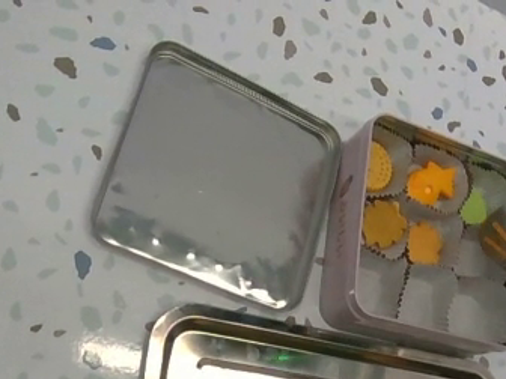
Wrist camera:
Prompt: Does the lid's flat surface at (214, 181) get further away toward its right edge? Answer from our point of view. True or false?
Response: true

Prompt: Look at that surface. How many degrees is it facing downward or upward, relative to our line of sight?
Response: 24 degrees up

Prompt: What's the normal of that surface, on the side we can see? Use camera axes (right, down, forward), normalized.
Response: x=0.38, y=-0.36, z=-0.85

